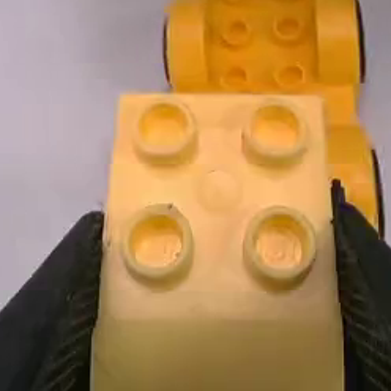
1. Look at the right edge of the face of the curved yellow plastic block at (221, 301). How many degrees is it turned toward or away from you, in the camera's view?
0 deg
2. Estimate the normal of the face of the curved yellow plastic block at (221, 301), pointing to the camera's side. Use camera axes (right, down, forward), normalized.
x=-0.04, y=-0.19, z=-0.98
